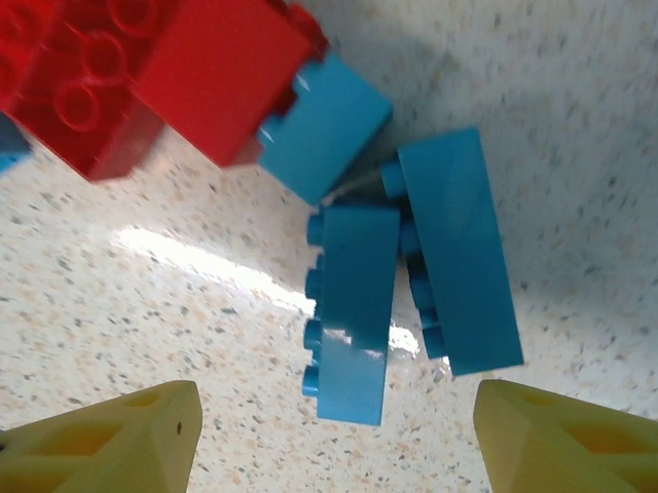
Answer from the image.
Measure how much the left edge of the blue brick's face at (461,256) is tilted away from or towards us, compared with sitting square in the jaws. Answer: 7° away from us
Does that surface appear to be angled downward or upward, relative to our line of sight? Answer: downward
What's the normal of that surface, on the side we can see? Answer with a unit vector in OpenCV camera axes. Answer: (-0.14, 0.24, -0.96)
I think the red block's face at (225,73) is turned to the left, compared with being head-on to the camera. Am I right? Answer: yes
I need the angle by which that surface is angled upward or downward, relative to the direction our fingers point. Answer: 11° upward
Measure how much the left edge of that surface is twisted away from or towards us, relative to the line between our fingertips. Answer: 7° away from us
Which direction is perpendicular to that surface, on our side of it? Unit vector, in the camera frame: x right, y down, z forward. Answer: (-0.13, 0.26, -0.96)
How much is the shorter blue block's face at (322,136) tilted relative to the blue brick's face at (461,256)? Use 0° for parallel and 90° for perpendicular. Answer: 4°
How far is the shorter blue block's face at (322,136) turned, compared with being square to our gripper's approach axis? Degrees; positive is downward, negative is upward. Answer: -8
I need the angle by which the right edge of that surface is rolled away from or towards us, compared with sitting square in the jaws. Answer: 8° towards us
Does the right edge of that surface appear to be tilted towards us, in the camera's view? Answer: yes
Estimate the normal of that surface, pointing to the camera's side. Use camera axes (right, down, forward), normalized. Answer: (-0.16, 0.30, -0.94)
